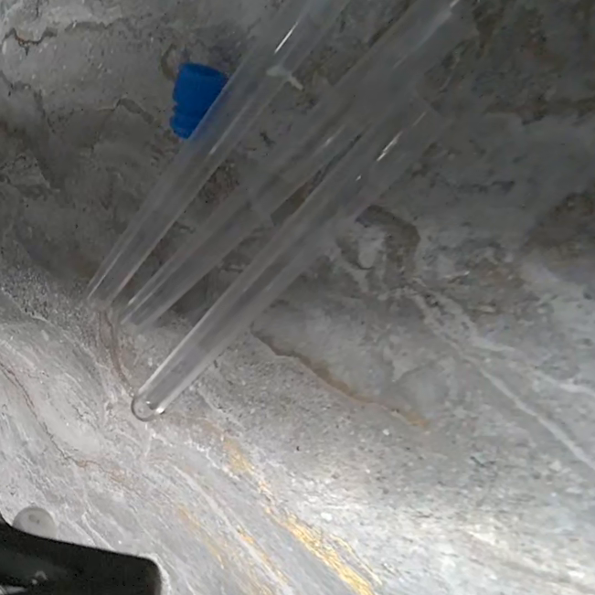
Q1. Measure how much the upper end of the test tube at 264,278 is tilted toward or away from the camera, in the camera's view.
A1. toward by 30°

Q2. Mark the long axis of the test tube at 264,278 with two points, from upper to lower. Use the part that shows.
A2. 427,103 and 136,416

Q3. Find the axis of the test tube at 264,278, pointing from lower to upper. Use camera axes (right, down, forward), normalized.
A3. x=0.65, y=-0.61, z=-0.45

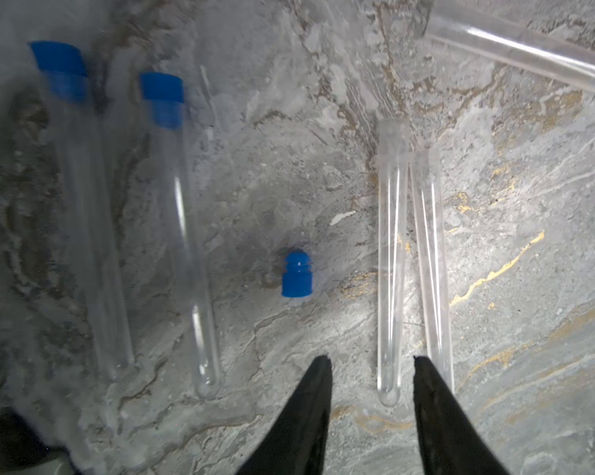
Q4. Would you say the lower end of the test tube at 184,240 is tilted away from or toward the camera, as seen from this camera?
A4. away

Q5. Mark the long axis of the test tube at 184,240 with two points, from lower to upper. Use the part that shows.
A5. 213,397 and 155,72

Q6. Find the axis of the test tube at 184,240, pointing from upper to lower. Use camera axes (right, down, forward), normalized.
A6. x=0.11, y=0.97, z=0.19

